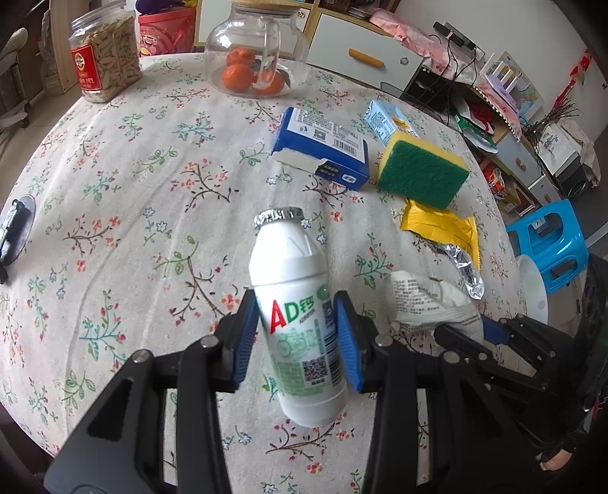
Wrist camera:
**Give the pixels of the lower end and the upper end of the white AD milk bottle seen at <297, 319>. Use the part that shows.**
<320, 426> and <276, 208>

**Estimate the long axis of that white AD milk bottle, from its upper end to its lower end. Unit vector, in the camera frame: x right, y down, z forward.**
[0.19, 0.98, -0.08]

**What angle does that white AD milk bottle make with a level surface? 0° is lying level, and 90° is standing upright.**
16 deg

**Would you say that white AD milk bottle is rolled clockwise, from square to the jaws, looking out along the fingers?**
no

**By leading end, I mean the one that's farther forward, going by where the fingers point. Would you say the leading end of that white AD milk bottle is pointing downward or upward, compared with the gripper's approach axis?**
up

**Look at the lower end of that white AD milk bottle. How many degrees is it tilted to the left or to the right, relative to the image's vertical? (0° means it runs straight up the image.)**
11 deg right

